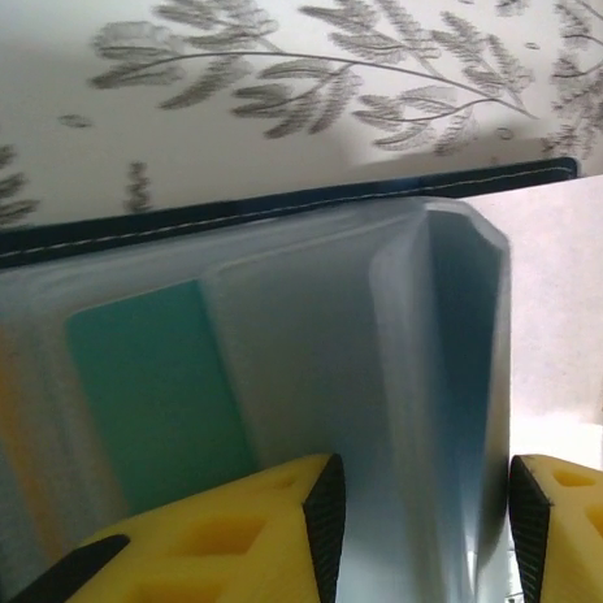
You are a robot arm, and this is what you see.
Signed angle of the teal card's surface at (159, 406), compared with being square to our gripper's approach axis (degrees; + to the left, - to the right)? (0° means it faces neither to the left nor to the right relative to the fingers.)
-36
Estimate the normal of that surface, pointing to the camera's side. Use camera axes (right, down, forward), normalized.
[0.34, 0.04, -0.94]
